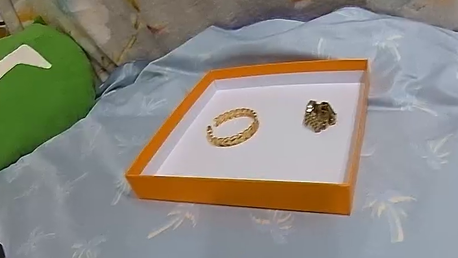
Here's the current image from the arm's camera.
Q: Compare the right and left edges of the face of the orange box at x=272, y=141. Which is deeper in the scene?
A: Left
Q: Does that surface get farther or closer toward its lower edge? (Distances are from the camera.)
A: Closer
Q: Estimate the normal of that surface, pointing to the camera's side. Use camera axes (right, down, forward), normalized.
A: [-0.29, -0.79, -0.53]
